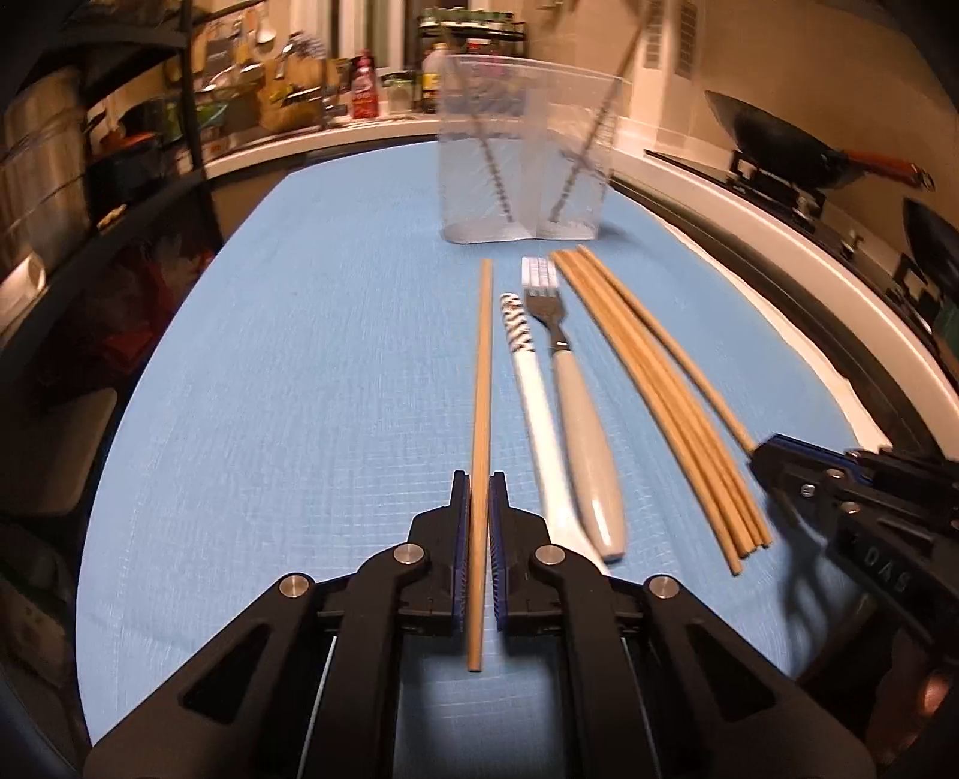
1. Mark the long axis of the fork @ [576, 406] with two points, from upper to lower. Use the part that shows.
[529, 255] and [612, 559]
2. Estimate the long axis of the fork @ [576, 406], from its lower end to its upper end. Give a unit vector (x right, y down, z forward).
[-0.02, -0.69, 0.73]
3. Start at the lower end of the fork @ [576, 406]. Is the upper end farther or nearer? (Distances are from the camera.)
farther
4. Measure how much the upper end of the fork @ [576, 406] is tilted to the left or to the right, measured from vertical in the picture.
15° left
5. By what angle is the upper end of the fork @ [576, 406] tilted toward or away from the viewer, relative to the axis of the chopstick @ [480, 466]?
0°
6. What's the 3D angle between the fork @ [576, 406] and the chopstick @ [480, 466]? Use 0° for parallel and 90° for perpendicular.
3°
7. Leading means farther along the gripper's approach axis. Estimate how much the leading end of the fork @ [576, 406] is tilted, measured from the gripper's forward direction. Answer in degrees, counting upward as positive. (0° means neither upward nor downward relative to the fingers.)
28
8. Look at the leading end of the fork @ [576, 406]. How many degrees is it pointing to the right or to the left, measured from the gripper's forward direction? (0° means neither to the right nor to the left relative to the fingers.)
1° left
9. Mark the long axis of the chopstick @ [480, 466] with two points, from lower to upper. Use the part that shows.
[473, 671] and [486, 259]
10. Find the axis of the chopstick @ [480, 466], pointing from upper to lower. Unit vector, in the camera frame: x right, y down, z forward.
[-0.03, 0.70, -0.72]
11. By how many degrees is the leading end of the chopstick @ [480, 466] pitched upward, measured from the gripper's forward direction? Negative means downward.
29
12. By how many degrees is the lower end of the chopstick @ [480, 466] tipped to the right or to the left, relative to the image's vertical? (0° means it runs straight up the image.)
2° left
